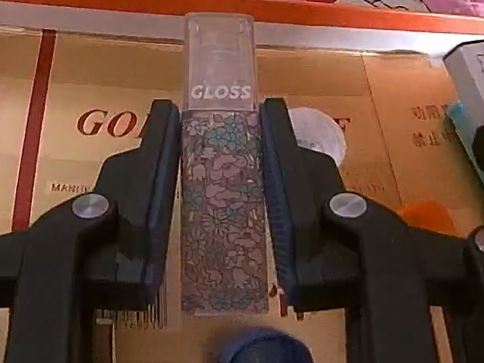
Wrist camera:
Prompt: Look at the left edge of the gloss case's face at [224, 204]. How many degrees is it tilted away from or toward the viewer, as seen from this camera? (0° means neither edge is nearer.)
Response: 5° toward

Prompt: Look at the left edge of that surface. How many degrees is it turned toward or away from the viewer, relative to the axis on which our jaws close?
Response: 4° toward

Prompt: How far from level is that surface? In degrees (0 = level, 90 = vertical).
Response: 8°

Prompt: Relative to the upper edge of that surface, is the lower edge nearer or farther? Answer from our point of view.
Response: Nearer

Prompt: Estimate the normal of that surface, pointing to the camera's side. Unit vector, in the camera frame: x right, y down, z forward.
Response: [0.12, -0.22, -0.97]

